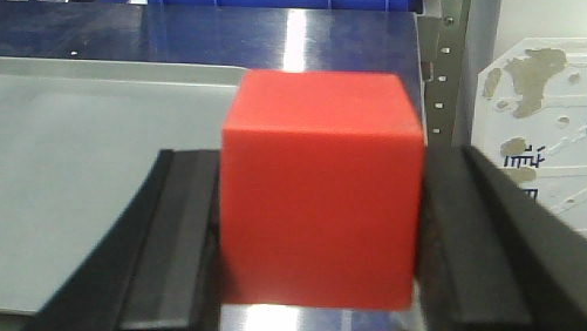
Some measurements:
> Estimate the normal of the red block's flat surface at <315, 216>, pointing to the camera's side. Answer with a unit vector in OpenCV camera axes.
(0.05, 0.59, -0.81)
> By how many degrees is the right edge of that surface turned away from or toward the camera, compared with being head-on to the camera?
6° away
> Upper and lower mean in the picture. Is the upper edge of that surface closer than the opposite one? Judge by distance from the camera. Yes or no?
yes
